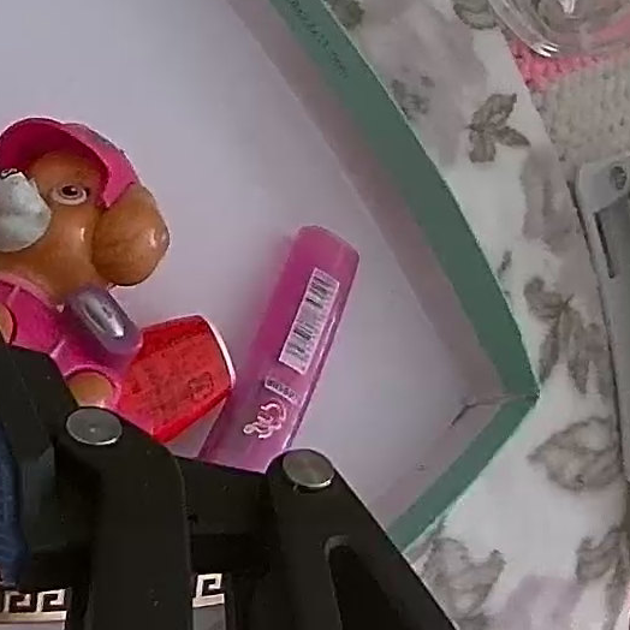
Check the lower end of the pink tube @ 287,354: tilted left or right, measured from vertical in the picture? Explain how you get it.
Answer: Ends: lower 233,472; upper 332,232
Result: left
